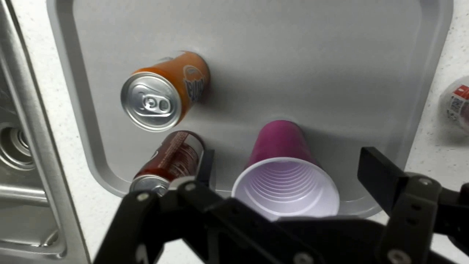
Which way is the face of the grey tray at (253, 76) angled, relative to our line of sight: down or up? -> Down
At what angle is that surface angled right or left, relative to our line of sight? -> 4° left
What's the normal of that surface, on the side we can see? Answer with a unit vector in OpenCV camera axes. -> [-0.13, 0.42, -0.90]
